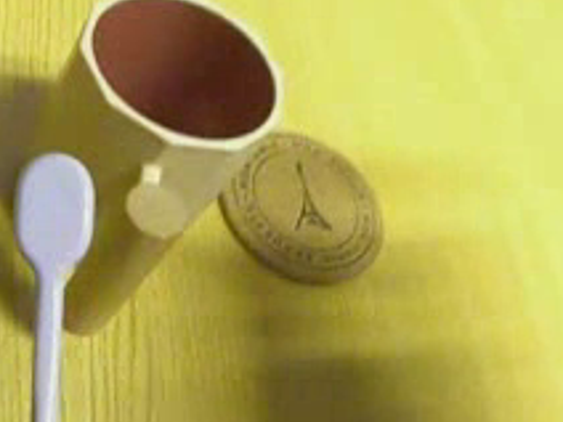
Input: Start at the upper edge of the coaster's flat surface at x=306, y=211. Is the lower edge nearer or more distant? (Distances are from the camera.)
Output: Nearer.
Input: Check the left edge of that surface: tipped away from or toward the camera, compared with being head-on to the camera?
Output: Toward.
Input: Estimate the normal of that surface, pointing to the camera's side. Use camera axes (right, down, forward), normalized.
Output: [0.49, -0.46, -0.74]
